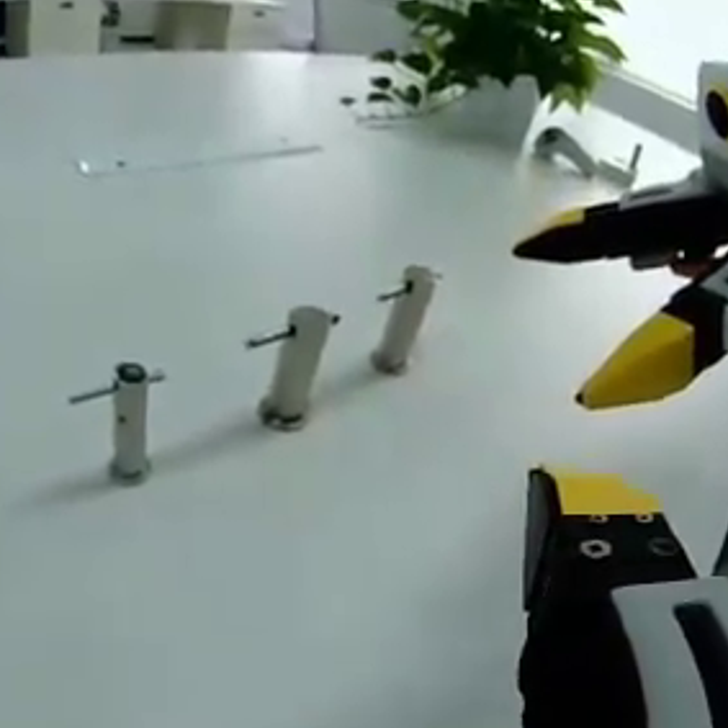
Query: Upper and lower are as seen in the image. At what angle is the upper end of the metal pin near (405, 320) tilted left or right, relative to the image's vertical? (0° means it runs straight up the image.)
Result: right by 20°
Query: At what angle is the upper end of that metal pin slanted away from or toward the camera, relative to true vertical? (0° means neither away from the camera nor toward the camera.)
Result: away by 3°
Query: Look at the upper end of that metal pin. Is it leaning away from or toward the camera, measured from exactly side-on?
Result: toward
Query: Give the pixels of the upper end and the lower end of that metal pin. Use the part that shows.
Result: (423, 267) and (385, 372)
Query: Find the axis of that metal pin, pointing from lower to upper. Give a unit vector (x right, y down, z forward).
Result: [0.27, -0.77, -0.57]
